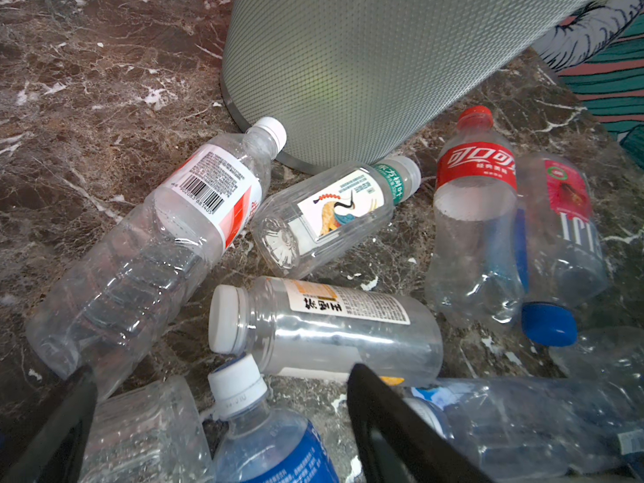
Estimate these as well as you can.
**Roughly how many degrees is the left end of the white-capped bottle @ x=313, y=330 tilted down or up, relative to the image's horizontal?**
Up by 5°.

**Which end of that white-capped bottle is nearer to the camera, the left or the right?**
Left.

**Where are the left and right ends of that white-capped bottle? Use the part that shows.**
x=209, y=321 and x=442, y=341

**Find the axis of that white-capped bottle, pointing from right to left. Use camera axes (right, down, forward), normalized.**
x=-0.90, y=-0.09, z=-0.42

